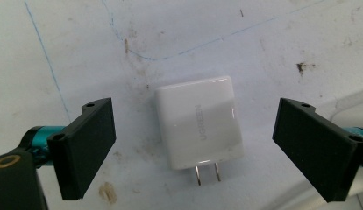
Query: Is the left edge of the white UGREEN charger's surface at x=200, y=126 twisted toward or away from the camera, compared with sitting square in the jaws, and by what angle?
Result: 0°
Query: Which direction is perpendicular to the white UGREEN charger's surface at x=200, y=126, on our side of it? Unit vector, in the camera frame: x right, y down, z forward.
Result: [0.02, -0.03, -1.00]
